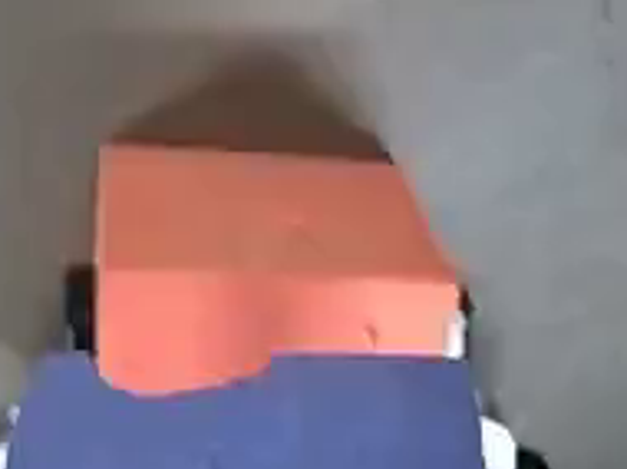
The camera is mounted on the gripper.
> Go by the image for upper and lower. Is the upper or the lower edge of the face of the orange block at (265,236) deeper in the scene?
Upper
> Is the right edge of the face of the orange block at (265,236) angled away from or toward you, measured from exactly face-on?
Away
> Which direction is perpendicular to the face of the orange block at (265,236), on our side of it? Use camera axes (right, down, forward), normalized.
(0.09, -0.95, -0.30)
